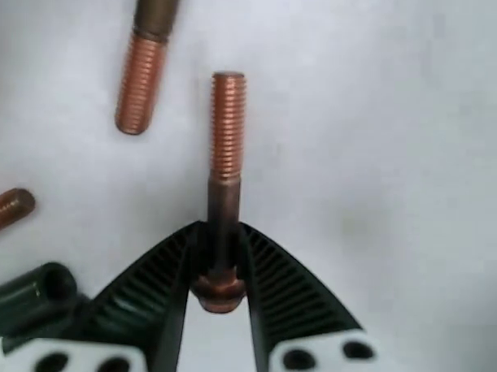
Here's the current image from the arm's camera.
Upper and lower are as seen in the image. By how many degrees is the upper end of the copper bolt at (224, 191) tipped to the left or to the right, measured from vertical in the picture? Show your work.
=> Ends: upper (231, 71); lower (218, 312)
Result: To the right by 3 degrees.
